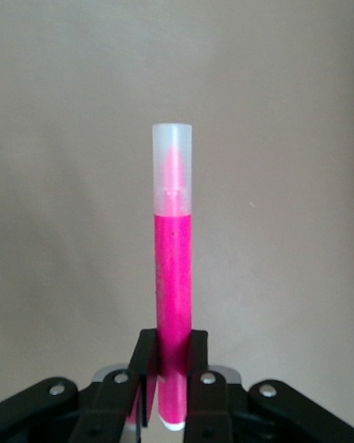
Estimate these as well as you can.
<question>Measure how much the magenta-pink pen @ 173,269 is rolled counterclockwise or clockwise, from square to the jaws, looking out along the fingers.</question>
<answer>1 degree clockwise</answer>
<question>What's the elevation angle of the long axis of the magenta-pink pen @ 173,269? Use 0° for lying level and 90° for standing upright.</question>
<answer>10 degrees</answer>
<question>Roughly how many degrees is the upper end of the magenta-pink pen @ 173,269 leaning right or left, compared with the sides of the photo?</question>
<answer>0 degrees</answer>
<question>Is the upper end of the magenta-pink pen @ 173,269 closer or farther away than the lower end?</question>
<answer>closer</answer>
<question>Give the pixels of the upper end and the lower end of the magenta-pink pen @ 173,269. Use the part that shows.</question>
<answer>172,123 and 174,429</answer>
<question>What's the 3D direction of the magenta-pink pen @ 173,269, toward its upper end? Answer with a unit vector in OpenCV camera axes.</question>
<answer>[0.00, -0.99, -0.17]</answer>
